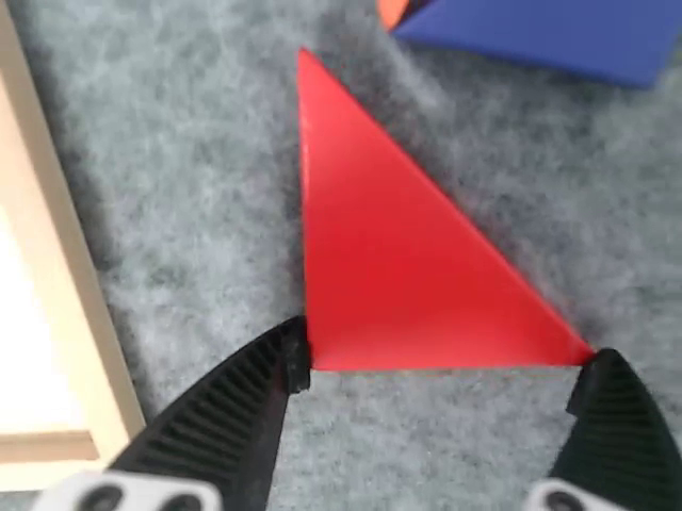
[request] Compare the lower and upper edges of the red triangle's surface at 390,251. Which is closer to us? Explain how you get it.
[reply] Normal (right, down, forward): x=-0.07, y=0.40, z=-0.92
Result: the upper edge
